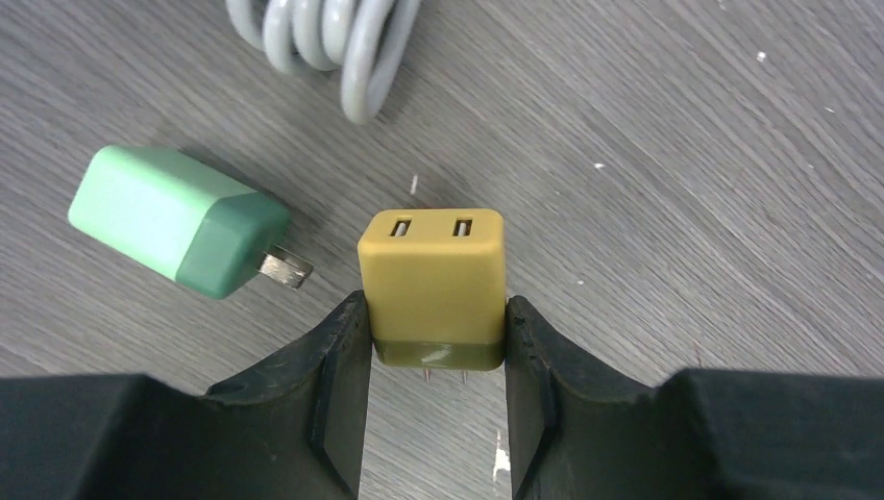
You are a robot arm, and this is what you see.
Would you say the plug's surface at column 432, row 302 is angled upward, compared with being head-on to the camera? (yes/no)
No
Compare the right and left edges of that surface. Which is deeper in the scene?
The left edge
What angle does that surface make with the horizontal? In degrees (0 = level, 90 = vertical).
22 deg
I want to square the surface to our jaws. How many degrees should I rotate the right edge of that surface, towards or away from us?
Turn it 8 deg away from us
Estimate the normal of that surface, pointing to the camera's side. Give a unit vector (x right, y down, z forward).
(-0.14, 0.46, -0.88)
